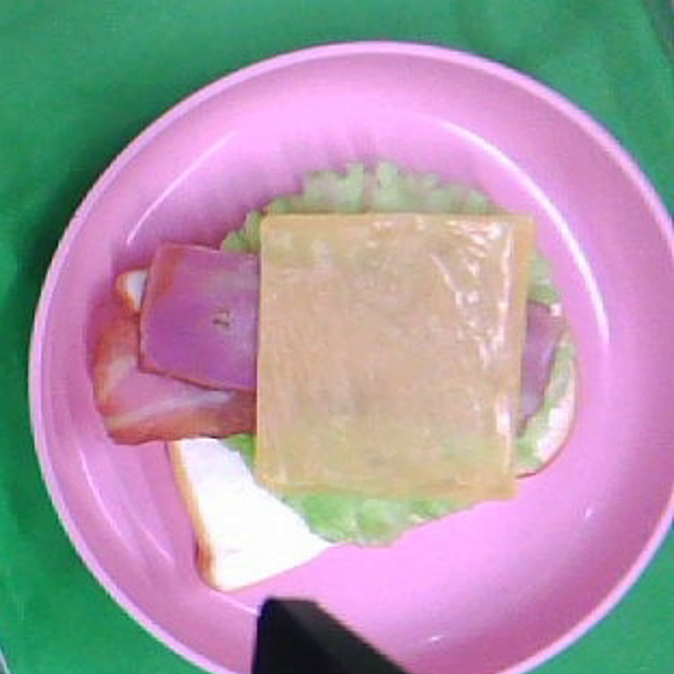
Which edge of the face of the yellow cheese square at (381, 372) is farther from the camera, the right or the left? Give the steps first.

Normal (right, down, forward): x=0.32, y=0.08, z=-0.94
Result: right

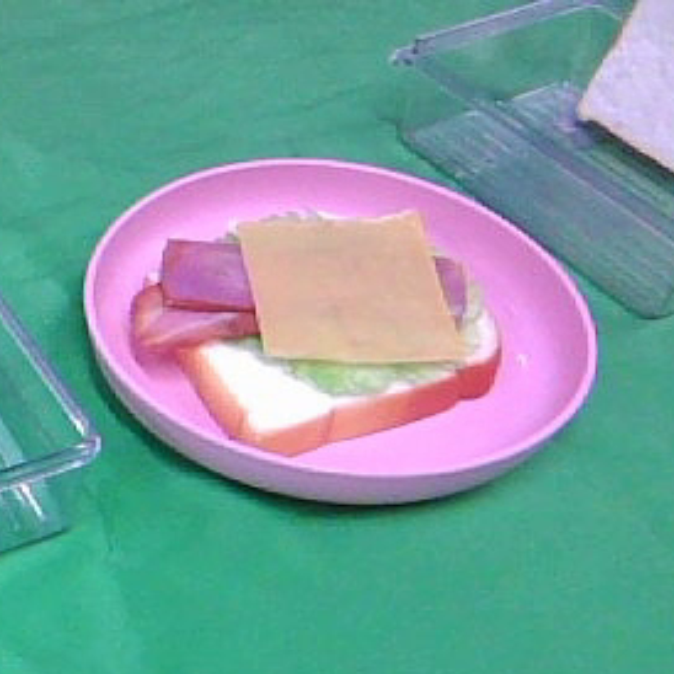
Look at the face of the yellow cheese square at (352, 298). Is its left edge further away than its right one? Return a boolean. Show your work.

Normal (right, down, forward): x=0.23, y=-0.67, z=-0.70
Result: false

